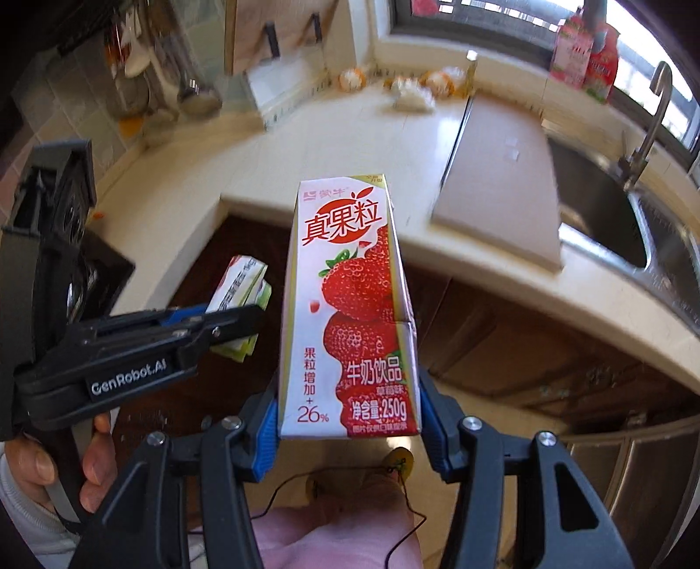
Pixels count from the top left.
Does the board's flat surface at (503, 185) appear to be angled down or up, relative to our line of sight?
up
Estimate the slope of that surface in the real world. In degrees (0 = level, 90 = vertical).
1 deg
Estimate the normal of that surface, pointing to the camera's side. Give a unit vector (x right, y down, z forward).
[-0.10, -0.48, -0.87]
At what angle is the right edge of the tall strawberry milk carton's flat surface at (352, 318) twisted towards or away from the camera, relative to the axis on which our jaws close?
towards by 6 deg
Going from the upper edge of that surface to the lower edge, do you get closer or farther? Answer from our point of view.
closer
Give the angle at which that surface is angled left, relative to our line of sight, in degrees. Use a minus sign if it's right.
6
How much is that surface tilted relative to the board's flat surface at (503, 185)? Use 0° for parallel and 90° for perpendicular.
1 deg
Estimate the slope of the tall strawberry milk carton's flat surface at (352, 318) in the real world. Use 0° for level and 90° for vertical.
2 deg
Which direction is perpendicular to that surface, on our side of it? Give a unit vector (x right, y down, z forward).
[-0.10, -0.50, -0.86]
